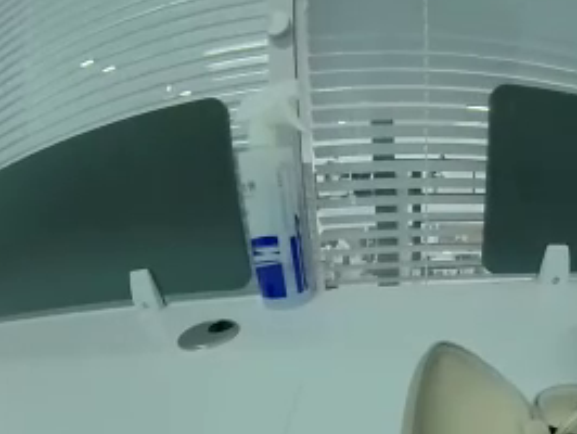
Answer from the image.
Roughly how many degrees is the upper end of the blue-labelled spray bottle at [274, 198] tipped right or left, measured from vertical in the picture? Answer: Left by 3°.
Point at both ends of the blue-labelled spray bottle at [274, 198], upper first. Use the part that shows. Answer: [271, 81] and [284, 308]
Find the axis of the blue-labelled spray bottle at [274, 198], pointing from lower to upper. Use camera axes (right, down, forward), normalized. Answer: (-0.06, -1.00, -0.01)
